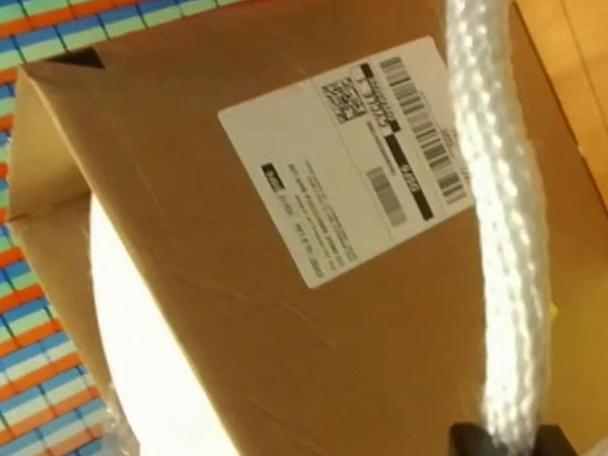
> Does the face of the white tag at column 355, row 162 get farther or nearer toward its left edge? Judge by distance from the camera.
Nearer.
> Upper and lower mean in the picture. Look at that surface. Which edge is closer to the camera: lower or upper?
Lower.
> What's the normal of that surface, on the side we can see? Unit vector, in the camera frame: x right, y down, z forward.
(0.42, -0.30, -0.86)
